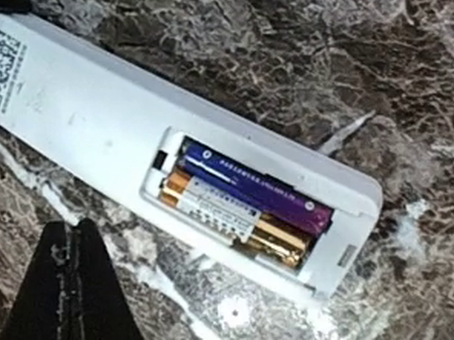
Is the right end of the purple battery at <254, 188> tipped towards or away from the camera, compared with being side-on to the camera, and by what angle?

towards by 6°

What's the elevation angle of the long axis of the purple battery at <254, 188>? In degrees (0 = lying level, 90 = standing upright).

0°

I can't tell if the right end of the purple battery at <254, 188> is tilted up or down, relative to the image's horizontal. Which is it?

down

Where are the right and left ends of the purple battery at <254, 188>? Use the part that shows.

<329, 223> and <179, 151>

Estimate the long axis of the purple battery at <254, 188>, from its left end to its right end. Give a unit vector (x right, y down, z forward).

x=0.88, y=0.45, z=-0.16

